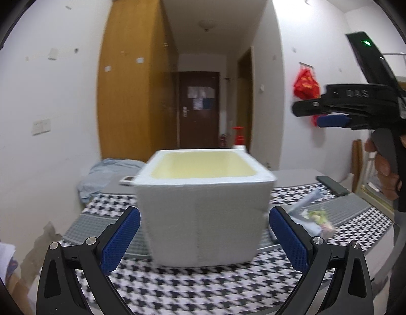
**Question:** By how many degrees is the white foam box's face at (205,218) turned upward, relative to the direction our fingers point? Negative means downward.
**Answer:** -2

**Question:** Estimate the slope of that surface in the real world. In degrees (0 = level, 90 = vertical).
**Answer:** 90 degrees

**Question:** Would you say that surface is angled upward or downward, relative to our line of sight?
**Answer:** Down

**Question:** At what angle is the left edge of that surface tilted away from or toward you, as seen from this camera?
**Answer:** 6 degrees toward

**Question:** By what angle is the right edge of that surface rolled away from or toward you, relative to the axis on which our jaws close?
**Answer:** 4 degrees away

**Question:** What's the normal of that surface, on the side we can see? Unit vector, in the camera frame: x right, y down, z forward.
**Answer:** [0.07, 0.28, -0.96]

